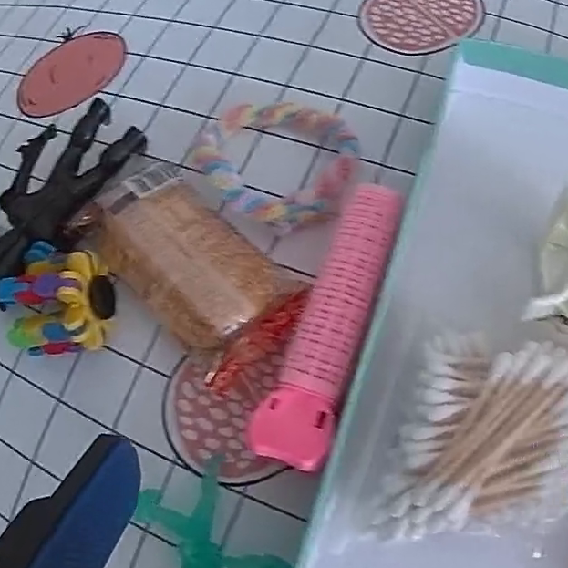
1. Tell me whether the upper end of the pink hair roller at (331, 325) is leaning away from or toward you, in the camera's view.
away
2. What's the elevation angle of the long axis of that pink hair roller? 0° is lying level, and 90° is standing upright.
2°
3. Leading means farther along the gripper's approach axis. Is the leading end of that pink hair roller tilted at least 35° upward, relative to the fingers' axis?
yes
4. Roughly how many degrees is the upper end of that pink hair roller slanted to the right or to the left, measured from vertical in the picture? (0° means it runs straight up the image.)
right by 19°
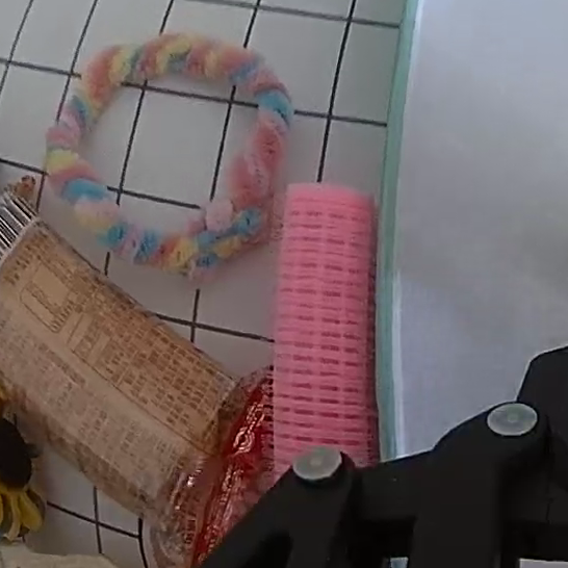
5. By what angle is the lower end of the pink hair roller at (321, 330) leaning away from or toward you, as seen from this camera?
toward by 5°
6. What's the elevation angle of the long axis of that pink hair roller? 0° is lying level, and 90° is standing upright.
1°
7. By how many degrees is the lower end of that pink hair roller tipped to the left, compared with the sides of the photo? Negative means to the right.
0
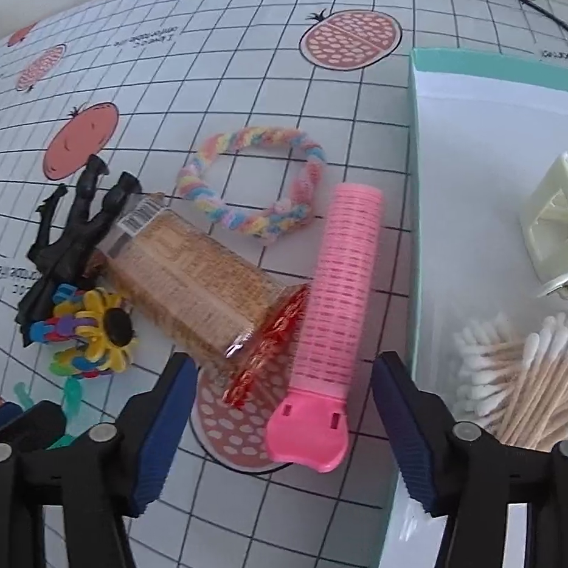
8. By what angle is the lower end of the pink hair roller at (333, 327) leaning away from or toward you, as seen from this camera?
toward by 12°
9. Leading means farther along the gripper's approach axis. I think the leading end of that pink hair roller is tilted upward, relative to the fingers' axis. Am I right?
yes
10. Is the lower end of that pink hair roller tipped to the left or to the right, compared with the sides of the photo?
left
